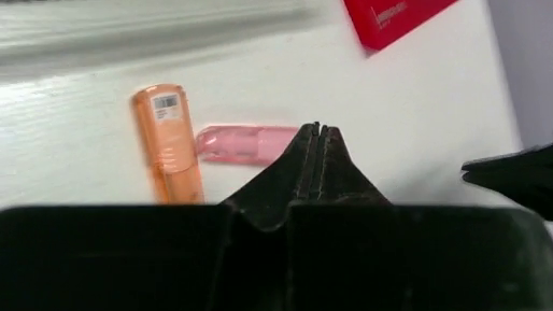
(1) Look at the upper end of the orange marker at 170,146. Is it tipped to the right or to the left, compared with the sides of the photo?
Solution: To the left.
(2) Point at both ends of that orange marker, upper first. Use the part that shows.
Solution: 156,85 and 185,208
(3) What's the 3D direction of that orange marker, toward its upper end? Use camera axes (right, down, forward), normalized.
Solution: x=-0.23, y=-0.96, z=-0.17
